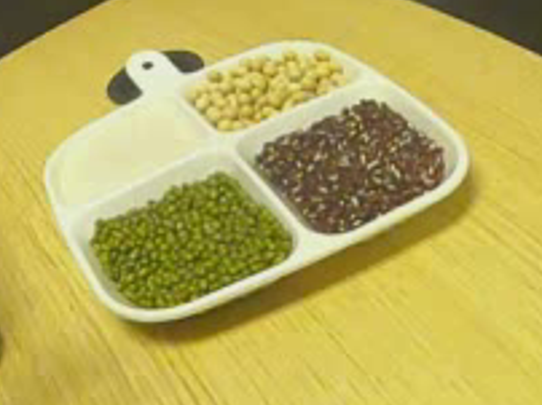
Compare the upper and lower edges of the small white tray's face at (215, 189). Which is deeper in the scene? The upper edge
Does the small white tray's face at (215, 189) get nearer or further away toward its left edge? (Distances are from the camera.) Further away
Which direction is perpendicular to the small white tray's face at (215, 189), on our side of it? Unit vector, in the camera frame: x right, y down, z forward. (-0.29, -0.64, -0.71)
